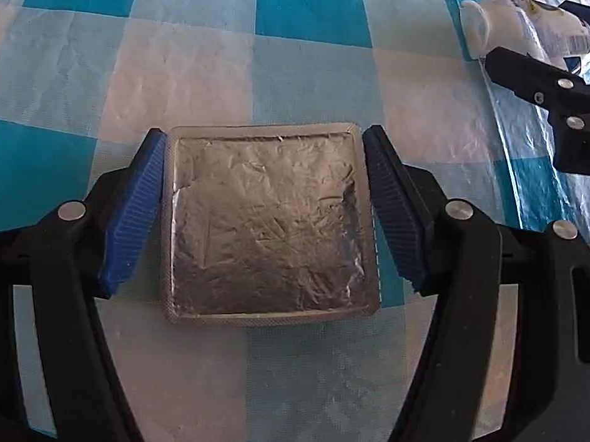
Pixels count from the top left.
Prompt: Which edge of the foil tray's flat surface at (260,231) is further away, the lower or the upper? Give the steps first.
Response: Normal (right, down, forward): x=0.10, y=-0.17, z=-0.98
Result: Upper

